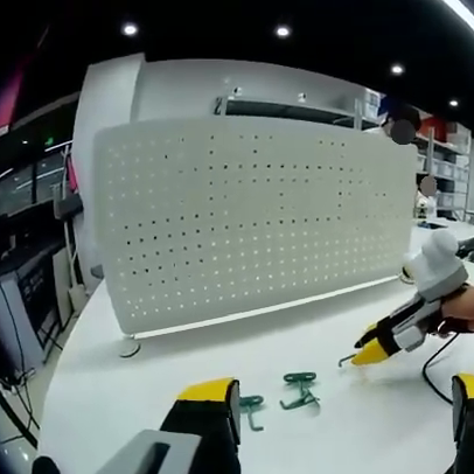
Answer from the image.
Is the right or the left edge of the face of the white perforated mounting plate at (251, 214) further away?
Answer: right
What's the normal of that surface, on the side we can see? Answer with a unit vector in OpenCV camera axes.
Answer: (0.20, 0.20, -0.96)
